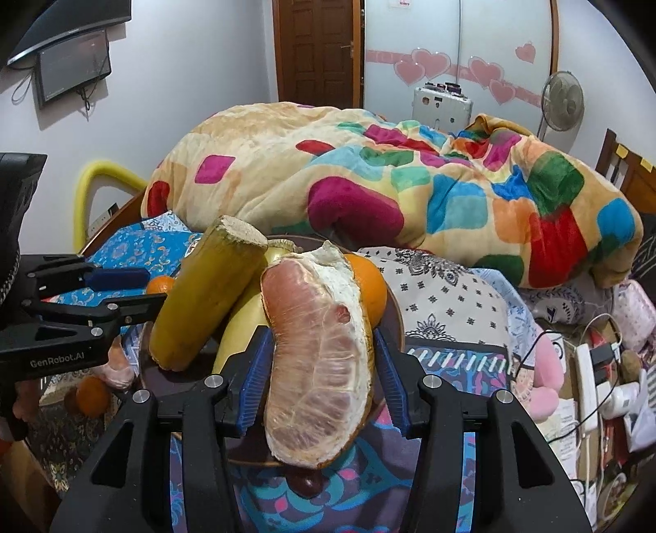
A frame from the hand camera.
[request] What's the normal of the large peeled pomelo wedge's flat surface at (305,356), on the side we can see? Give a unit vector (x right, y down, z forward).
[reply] x=-0.35, y=-0.36, z=-0.87
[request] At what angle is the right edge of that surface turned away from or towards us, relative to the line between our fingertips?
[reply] Towards us by 22°.
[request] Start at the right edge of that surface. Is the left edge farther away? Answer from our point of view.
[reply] Yes.
